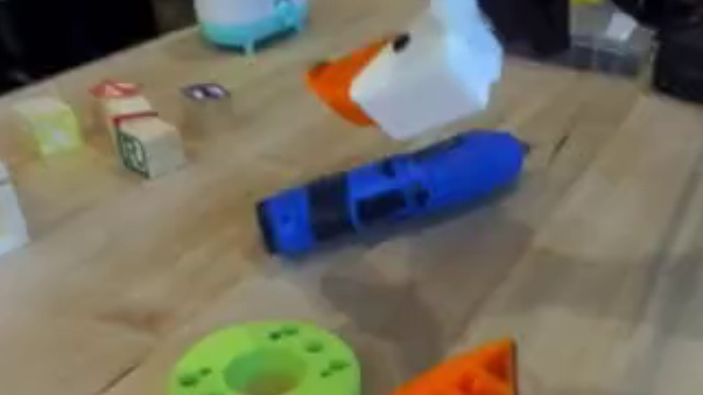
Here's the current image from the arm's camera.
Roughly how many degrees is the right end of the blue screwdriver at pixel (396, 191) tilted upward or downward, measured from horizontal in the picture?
17 degrees upward.
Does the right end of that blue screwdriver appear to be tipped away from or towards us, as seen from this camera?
Away from us.
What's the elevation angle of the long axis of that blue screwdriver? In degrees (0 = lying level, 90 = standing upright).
3 degrees.
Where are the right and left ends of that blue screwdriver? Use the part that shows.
(529, 150) and (260, 232)
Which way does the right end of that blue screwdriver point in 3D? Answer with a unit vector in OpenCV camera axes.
x=0.87, y=-0.28, z=0.40
